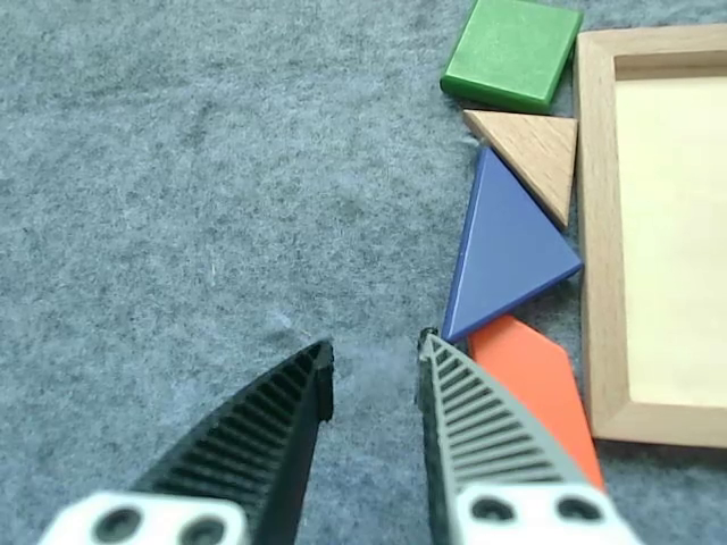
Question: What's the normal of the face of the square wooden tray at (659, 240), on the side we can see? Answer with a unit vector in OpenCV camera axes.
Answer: [-0.18, -0.24, -0.96]

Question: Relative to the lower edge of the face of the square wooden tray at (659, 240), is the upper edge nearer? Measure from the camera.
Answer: no

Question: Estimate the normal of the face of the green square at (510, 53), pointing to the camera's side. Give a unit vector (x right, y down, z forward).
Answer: [-0.19, -0.26, -0.95]

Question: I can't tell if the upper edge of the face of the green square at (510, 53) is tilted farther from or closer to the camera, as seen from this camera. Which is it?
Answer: farther

